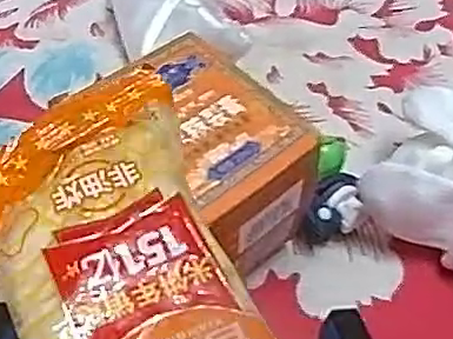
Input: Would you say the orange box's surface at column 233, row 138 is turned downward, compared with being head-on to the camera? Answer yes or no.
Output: No
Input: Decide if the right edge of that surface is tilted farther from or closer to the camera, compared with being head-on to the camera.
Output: Farther
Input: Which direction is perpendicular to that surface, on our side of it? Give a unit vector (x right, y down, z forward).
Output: (0.15, -0.59, -0.79)
